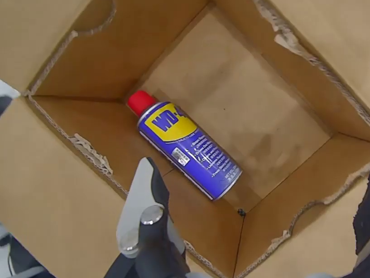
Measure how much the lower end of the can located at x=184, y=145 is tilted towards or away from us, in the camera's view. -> towards by 11 deg
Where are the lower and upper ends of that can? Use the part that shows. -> x=229, y=189 and x=134, y=94
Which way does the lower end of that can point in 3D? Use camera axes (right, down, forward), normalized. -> x=0.67, y=0.72, z=-0.19
